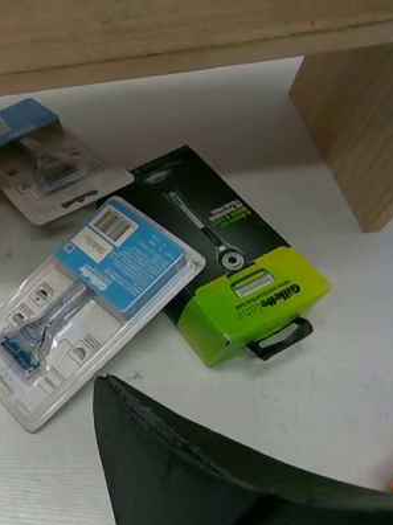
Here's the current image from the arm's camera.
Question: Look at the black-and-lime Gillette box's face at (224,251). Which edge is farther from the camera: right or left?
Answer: Right.

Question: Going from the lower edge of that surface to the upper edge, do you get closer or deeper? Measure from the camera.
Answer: Deeper.

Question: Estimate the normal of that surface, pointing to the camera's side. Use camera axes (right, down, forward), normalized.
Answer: [0.22, -0.55, -0.80]

